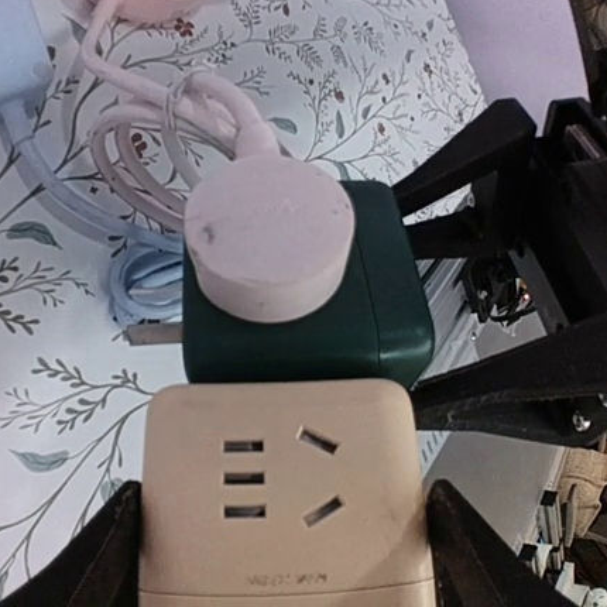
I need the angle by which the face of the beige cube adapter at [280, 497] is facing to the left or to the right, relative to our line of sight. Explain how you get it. Normal (right, down, forward): [0.07, -0.53, -0.85]
Result: right by 2 deg
